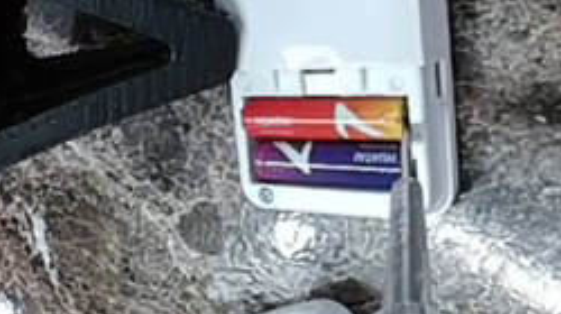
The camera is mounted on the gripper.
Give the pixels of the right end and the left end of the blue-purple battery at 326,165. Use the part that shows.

400,169 and 252,160

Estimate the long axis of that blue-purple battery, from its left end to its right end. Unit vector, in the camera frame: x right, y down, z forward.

x=0.83, y=0.05, z=-0.55

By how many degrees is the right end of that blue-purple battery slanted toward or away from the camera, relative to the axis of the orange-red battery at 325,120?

1° away.

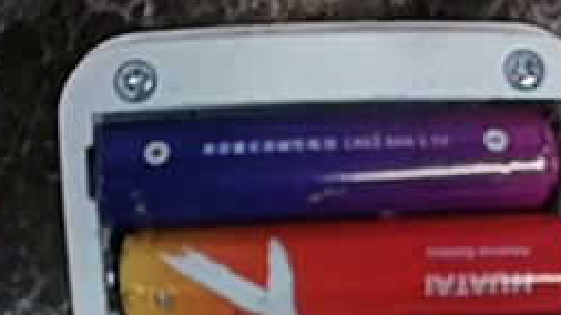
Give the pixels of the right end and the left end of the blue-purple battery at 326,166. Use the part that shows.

560,161 and 93,180

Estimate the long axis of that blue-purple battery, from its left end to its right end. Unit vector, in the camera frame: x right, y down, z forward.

x=1.00, y=-0.05, z=0.01

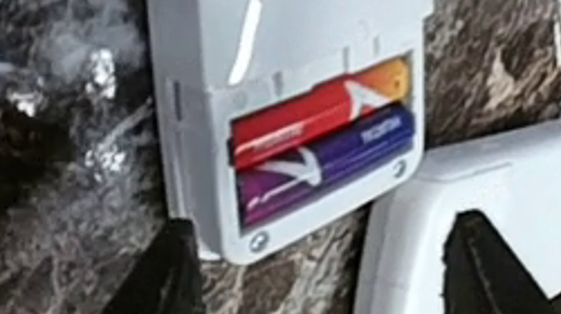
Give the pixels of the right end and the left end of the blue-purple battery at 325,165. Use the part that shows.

414,120 and 235,206

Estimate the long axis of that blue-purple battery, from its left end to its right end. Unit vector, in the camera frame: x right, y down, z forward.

x=0.74, y=-0.33, z=0.59

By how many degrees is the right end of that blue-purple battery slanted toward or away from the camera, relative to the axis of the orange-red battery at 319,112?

0°.

